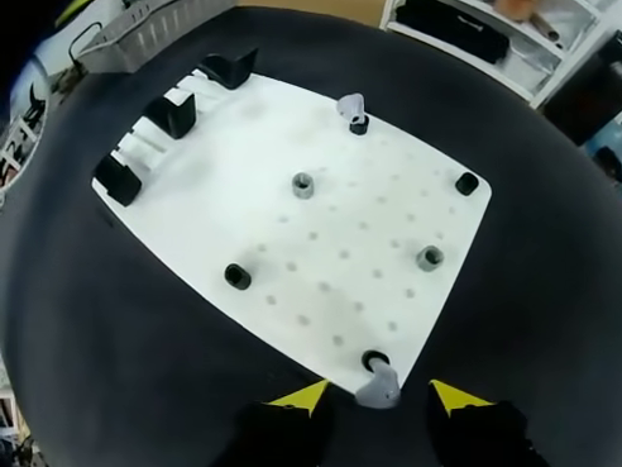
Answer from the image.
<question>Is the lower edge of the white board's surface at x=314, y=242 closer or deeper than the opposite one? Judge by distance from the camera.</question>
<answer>closer</answer>
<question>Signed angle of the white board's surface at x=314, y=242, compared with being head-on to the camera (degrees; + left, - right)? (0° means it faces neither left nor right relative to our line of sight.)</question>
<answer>3</answer>
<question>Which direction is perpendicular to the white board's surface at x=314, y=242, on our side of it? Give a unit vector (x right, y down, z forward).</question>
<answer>x=-0.07, y=-0.37, z=-0.92</answer>
